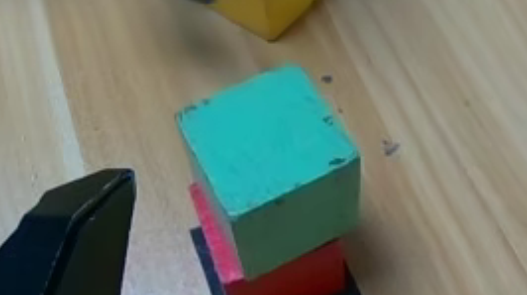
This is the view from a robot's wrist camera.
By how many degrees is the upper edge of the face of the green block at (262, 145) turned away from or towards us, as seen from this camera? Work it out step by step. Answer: Normal (right, down, forward): x=-0.09, y=-0.59, z=-0.81
Result: 36° away from us
